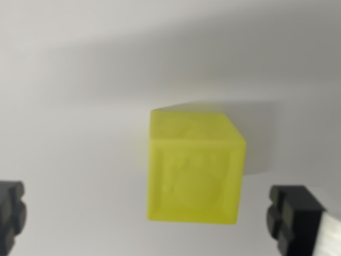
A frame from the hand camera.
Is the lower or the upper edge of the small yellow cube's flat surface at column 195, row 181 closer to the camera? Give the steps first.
Normal (right, down, forward): x=0.04, y=0.35, z=-0.94
Result: upper
